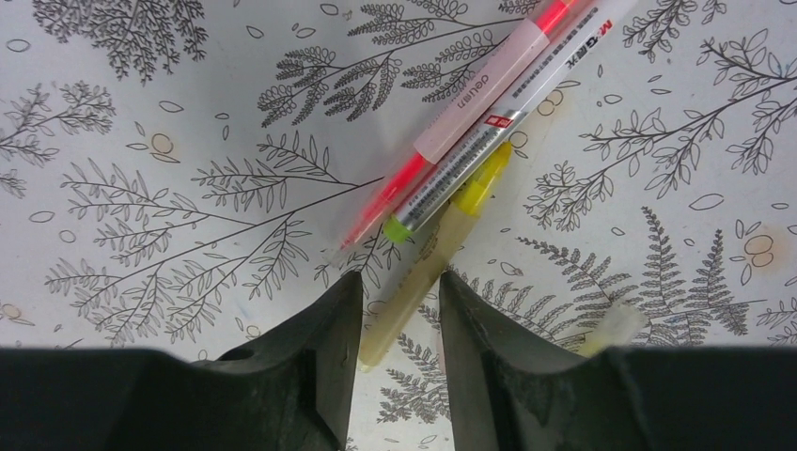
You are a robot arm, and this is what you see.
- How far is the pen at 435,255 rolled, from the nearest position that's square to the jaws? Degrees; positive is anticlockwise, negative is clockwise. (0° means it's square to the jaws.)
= -31
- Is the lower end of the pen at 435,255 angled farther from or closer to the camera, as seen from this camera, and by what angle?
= Farther by 27 degrees.
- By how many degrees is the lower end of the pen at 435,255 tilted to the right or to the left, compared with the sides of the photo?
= Left by 34 degrees.
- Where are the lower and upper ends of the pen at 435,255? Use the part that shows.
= 360,367 and 509,143
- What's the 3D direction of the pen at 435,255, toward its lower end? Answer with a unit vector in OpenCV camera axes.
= [-0.47, 0.79, 0.40]
